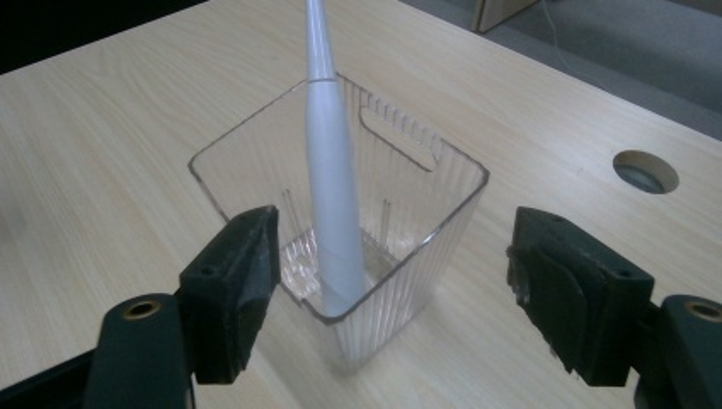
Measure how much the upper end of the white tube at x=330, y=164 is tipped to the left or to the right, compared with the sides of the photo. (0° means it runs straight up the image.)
6° left

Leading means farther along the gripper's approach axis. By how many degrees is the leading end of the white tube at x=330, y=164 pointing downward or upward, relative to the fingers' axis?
75° up

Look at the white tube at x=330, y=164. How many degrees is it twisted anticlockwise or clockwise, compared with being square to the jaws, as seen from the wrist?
6° anticlockwise

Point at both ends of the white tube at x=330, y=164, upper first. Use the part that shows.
x=313, y=0 and x=346, y=314

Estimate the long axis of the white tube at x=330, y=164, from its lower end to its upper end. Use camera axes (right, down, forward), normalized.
[-0.10, -0.99, -0.06]

